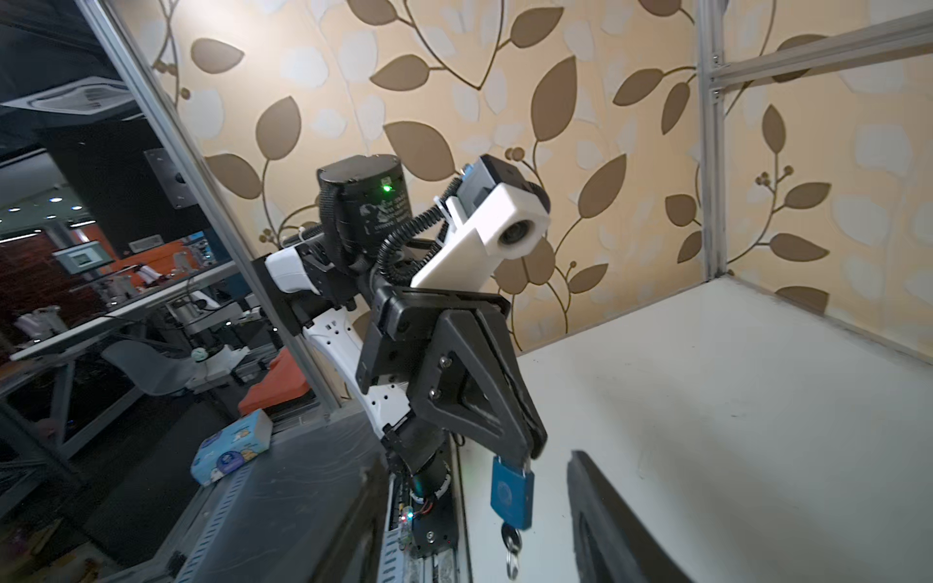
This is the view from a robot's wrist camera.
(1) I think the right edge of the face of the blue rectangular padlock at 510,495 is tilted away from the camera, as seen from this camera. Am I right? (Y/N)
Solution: N
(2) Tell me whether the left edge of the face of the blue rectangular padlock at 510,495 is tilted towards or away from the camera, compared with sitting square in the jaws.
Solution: away from the camera
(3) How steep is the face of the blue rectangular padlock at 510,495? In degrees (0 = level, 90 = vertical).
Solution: 57°
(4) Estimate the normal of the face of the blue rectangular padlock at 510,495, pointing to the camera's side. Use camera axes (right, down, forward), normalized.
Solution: (-0.76, -0.07, -0.65)
